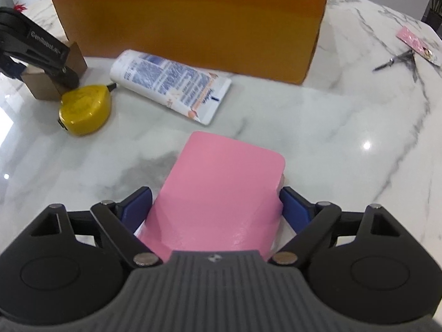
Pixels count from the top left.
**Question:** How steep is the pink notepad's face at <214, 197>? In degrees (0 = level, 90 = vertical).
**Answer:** 3 degrees

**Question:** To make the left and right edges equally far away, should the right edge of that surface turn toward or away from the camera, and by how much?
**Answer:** Turn it 5 degrees away from the camera

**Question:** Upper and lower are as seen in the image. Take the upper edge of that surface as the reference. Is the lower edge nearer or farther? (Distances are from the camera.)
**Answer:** Nearer

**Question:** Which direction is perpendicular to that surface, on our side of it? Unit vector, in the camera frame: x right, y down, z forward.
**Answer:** (-0.05, -0.48, -0.88)

